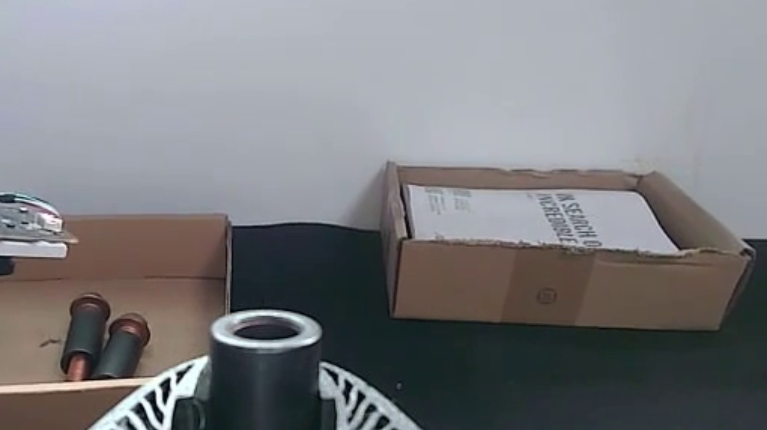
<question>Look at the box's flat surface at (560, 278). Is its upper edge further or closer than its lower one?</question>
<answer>Closer</answer>
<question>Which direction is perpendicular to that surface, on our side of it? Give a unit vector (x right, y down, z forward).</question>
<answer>(0.07, 0.44, -0.90)</answer>
